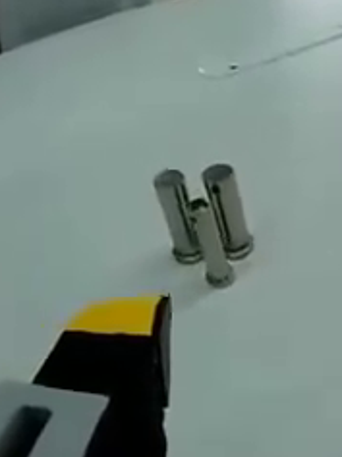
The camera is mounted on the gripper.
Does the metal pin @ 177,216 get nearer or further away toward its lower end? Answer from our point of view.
Further away
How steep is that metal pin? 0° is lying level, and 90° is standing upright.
87 degrees
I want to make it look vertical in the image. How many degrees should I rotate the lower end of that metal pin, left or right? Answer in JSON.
{"turn": "left", "degrees": 14}
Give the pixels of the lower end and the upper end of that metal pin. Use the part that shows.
190,263 and 166,169
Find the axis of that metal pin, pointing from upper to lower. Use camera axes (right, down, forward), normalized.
x=0.19, y=0.74, z=0.65
